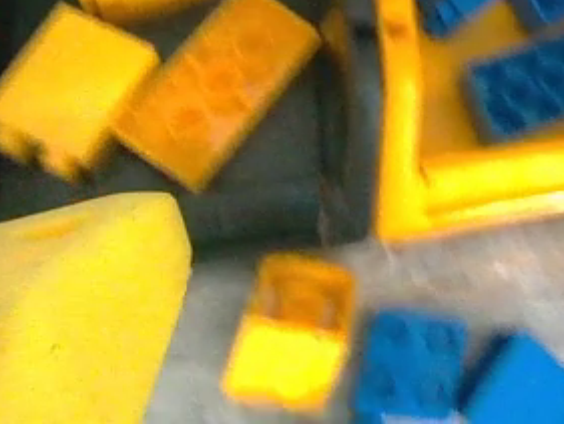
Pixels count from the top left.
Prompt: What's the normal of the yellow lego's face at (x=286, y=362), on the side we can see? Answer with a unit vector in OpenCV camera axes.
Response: x=-0.09, y=0.54, z=-0.84

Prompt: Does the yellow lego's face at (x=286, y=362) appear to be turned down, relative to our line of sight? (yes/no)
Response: Yes.

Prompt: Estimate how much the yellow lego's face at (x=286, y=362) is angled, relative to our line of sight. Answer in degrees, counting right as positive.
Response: -5

